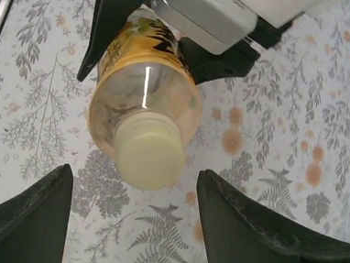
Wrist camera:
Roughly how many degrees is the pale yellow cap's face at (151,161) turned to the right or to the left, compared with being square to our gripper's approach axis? right by 7°
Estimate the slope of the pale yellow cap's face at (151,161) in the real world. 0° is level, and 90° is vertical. 33°
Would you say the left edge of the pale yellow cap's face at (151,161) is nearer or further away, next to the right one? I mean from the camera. nearer
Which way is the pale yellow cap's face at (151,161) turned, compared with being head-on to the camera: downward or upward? down
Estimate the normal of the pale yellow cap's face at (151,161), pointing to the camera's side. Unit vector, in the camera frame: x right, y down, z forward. x=0.20, y=0.43, z=-0.88
